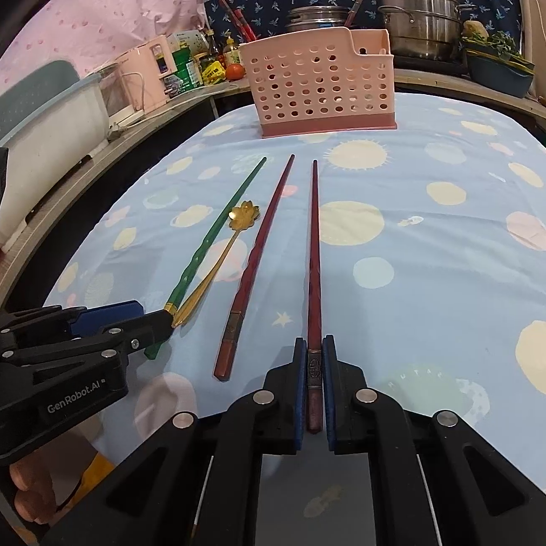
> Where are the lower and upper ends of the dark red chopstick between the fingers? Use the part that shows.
(315, 433) and (314, 160)
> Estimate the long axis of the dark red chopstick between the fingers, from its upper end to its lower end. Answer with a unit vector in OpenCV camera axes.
(-0.10, 0.75, -0.66)
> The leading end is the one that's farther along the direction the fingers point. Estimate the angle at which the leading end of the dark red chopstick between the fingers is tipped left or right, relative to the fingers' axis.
0 deg.
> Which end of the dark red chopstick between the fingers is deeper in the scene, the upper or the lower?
Upper.
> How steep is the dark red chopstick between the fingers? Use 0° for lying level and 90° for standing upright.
2 deg.
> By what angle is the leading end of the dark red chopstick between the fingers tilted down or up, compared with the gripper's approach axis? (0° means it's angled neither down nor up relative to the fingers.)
Up by 36 deg.
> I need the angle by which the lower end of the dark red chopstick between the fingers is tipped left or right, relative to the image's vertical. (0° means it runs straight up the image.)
0 deg.
